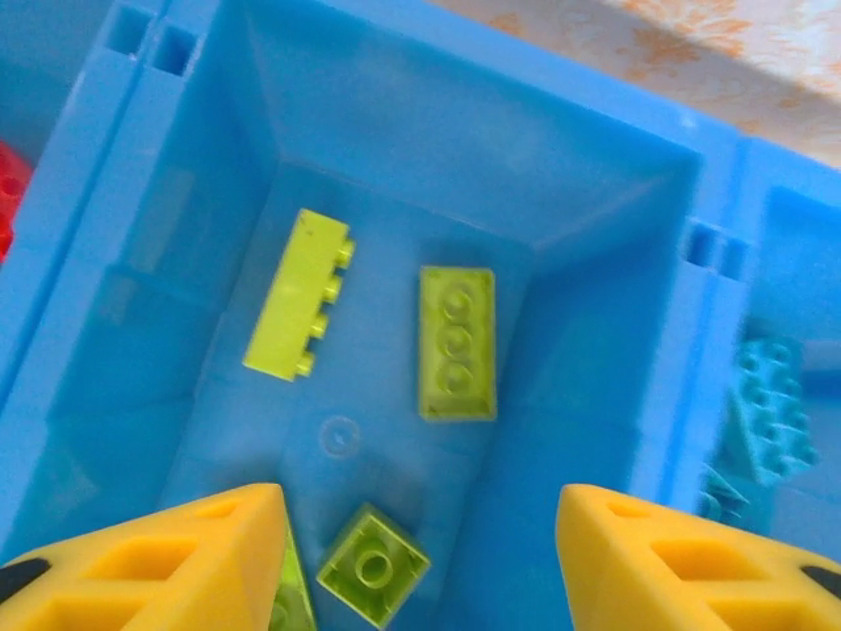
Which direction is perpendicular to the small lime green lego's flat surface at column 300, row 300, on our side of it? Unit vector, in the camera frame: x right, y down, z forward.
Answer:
(0.20, -0.08, -0.98)
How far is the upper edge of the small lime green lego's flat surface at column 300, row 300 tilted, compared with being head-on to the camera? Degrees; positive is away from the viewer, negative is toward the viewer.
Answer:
6
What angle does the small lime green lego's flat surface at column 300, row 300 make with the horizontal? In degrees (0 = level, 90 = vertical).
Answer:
2°.
